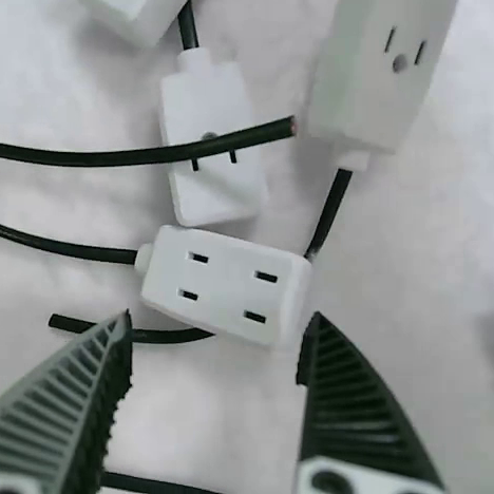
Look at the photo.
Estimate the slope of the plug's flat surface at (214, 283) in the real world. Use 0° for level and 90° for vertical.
27°
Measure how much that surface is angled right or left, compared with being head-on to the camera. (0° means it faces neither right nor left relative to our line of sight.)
19° left
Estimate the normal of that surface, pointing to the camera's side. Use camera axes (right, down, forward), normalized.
[-0.26, -0.08, -0.96]
